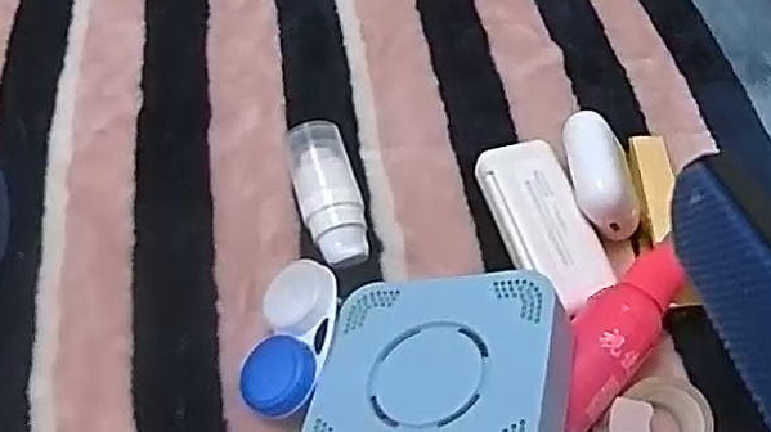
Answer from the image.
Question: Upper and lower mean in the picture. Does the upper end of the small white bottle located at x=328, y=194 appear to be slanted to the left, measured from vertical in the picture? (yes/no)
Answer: Yes

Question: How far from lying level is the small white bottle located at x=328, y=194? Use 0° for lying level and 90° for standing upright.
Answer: 3 degrees

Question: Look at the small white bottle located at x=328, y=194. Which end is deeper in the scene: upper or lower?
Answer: Upper

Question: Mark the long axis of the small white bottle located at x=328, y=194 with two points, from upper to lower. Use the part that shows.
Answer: x=308, y=122 and x=348, y=265

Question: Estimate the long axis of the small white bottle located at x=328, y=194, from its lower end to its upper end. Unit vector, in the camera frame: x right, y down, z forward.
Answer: [-0.28, -0.87, 0.41]

